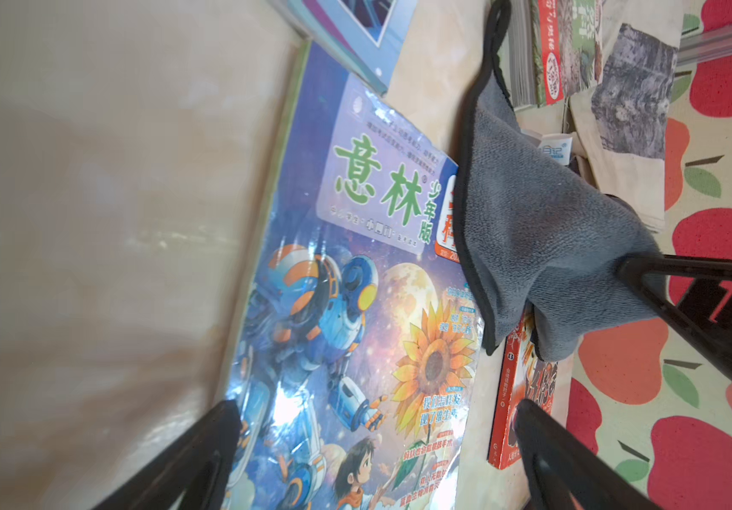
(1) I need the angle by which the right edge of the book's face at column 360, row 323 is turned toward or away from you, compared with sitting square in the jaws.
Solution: 42 deg away
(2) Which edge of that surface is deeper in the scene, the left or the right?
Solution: right
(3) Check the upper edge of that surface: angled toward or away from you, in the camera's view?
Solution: toward
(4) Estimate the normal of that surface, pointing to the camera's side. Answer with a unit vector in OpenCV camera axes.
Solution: x=0.63, y=0.11, z=-0.77
